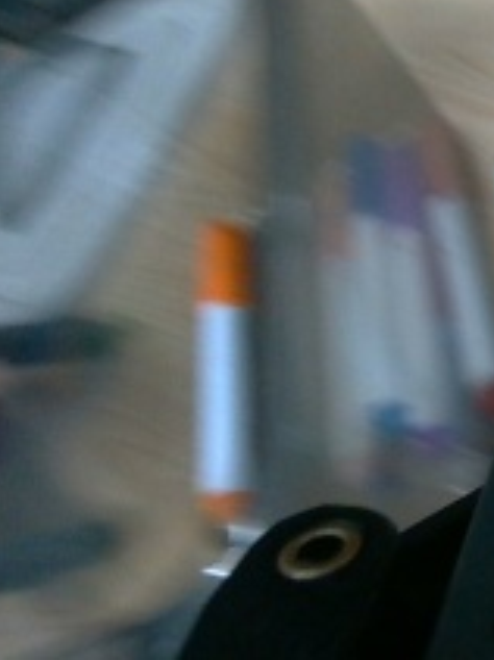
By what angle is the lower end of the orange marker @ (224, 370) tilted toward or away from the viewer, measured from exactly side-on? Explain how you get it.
Ends: lower (226, 522); upper (222, 223)
Axis, upper to lower (right, down, forward): (0.04, 0.87, -0.49)
Result: toward the viewer by 28 degrees
